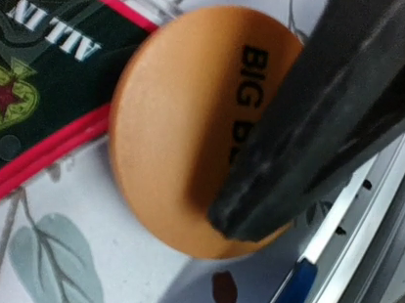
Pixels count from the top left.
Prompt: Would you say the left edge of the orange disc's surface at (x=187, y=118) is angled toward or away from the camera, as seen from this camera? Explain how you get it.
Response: Normal (right, down, forward): [0.45, 0.09, -0.89]
Result: toward the camera

